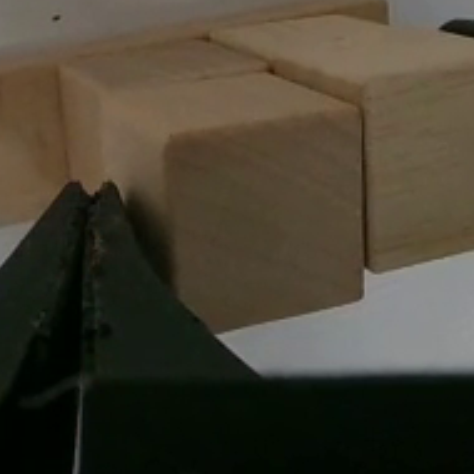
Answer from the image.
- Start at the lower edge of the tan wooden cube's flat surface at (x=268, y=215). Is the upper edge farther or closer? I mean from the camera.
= Closer.
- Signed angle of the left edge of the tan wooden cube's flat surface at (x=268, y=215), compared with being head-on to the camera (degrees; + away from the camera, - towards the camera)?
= -27
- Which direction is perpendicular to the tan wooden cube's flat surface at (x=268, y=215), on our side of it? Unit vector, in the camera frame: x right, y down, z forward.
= x=0.41, y=0.29, z=-0.86
